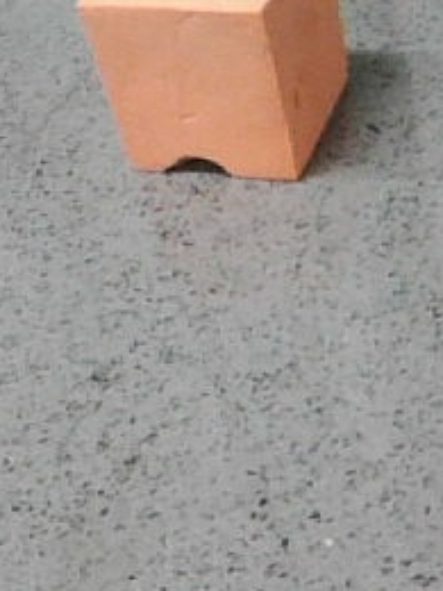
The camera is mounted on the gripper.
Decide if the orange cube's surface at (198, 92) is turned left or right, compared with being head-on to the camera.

Left

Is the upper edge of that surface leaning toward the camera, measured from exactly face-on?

Yep

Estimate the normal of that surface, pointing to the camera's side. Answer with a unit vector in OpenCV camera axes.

x=-0.33, y=0.68, z=-0.65

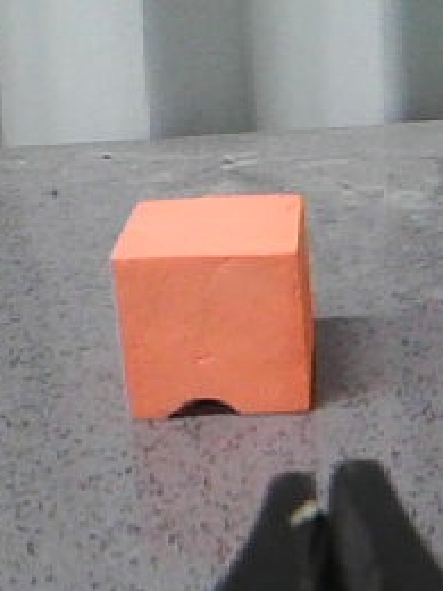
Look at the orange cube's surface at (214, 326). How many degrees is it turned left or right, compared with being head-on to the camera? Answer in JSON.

{"direction": "left", "degrees": 5}

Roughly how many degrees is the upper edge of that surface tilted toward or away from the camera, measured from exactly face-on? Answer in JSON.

{"direction": "toward", "degrees": 25}

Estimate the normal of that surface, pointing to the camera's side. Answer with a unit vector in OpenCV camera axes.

x=-0.08, y=0.40, z=-0.91

